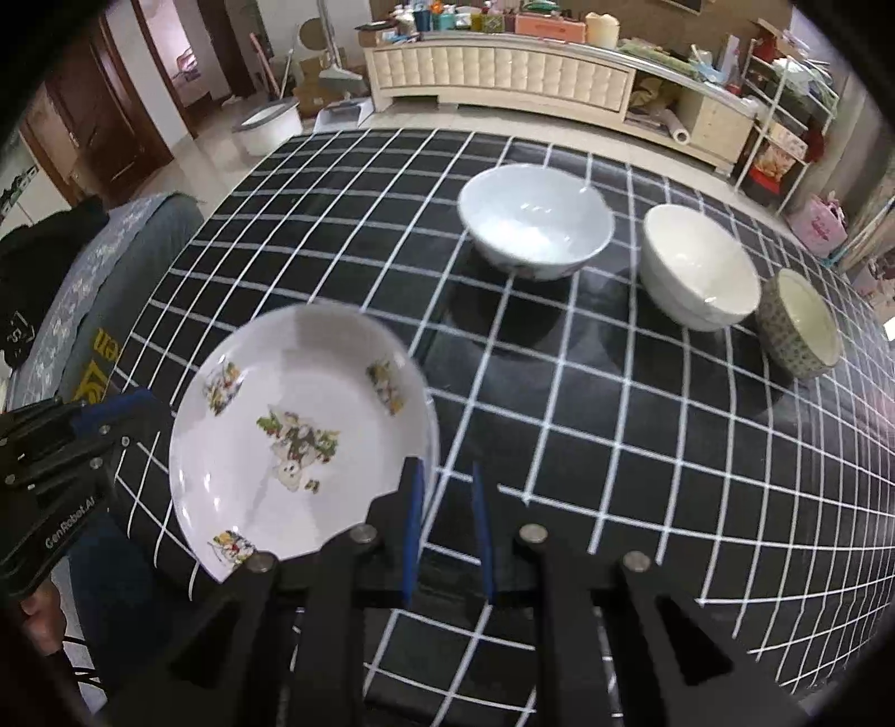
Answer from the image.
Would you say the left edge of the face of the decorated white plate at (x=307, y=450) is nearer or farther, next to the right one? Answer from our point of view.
Farther.
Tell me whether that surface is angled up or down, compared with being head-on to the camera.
Up.
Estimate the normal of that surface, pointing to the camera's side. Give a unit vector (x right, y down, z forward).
[-0.12, -0.39, -0.91]
